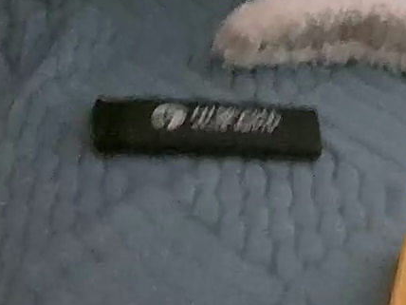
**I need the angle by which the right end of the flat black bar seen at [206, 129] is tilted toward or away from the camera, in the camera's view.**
2° away

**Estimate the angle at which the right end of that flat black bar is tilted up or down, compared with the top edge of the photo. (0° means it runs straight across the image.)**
4° down

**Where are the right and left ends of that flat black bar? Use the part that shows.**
[323, 138] and [90, 123]

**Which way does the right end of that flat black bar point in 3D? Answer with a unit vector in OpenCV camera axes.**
[1.00, 0.07, 0.03]

